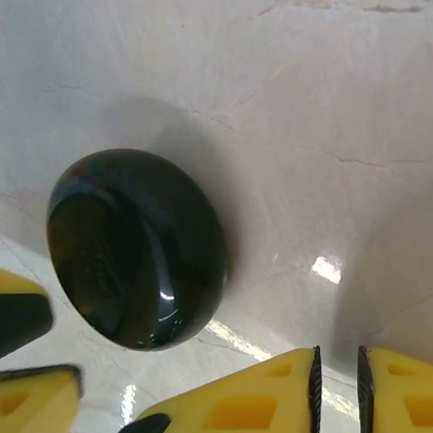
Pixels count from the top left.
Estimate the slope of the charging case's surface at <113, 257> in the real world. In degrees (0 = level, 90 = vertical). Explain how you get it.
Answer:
Normal (right, down, forward): (-0.62, 0.24, -0.74)
Up: (-0.65, 0.28, -0.71)
Result: 3°
